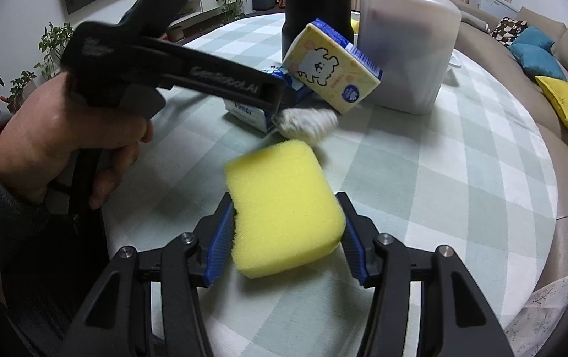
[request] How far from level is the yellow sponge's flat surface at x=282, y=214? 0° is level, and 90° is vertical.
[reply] 10 degrees
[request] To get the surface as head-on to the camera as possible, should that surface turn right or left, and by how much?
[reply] Turn it right by 6 degrees
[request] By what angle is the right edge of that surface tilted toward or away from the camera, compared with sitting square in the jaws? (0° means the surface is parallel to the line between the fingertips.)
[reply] Toward by 6 degrees
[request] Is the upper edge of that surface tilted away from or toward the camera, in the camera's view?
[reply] Away
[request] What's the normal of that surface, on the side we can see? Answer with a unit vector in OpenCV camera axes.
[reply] (-0.10, -0.42, -0.90)
